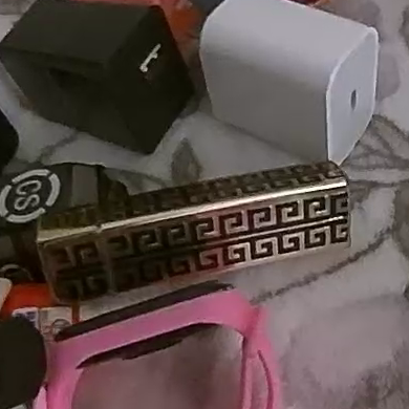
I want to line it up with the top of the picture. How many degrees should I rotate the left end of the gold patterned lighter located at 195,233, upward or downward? turn it 13° upward
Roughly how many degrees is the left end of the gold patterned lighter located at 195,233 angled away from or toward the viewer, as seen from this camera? 6° toward the viewer
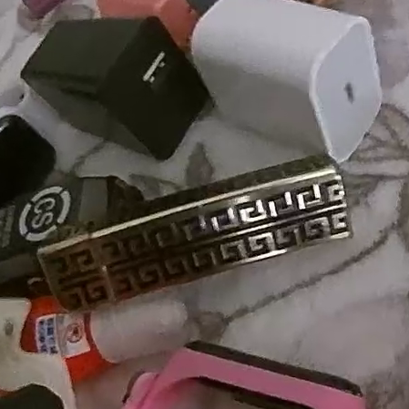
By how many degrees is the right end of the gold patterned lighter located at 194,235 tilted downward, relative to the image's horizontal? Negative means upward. -19
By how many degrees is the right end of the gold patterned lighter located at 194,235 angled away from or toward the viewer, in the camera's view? 7° toward the viewer
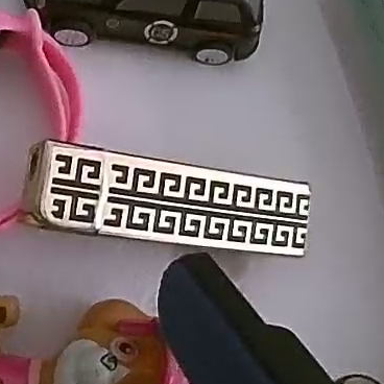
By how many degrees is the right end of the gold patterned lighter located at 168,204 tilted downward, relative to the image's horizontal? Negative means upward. 10
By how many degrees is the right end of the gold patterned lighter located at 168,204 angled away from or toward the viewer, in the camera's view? 28° away from the viewer
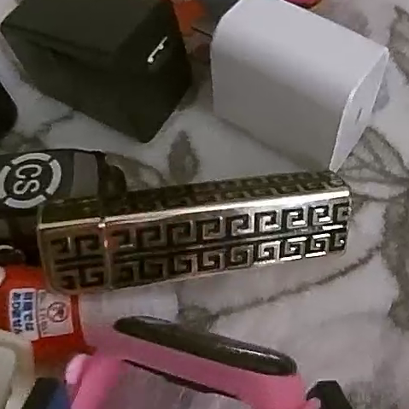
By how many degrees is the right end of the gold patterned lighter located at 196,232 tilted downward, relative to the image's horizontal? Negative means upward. -9
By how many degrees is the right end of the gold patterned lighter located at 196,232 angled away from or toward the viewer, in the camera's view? 11° away from the viewer
